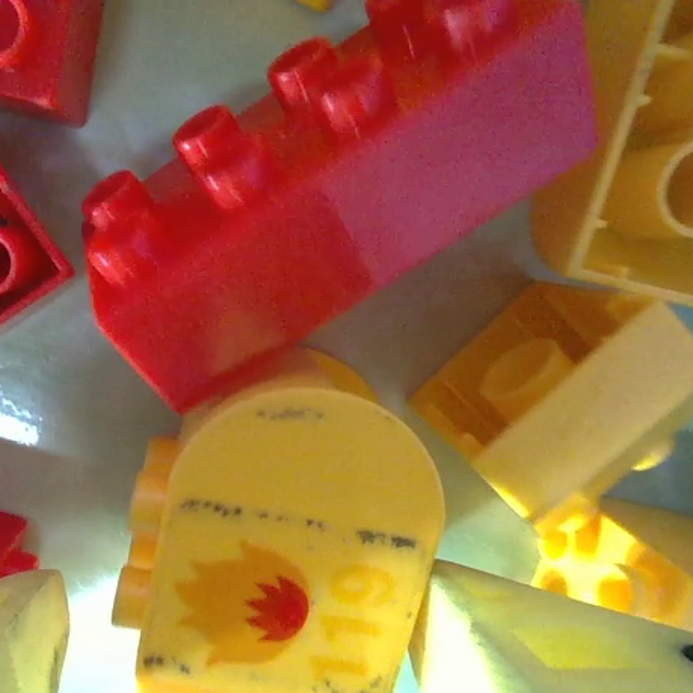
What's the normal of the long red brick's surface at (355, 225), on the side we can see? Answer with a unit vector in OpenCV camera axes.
x=0.38, y=0.46, z=-0.80
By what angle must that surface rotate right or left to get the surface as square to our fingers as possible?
Turn it left by 12°.
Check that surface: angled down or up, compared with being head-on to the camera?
Down.
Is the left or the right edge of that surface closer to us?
Left.
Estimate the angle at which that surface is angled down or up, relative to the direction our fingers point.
Down by 5°.
